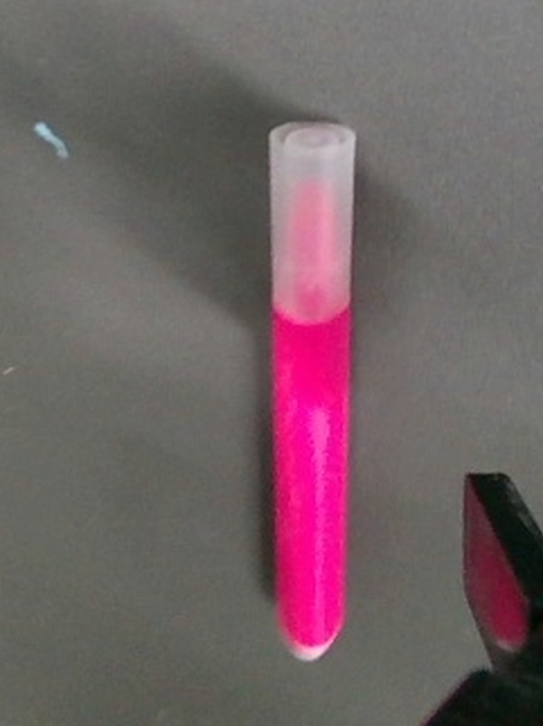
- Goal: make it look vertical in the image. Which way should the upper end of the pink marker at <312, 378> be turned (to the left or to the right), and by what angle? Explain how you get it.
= Ends: upper <310, 125>; lower <313, 659>
Result: 0°
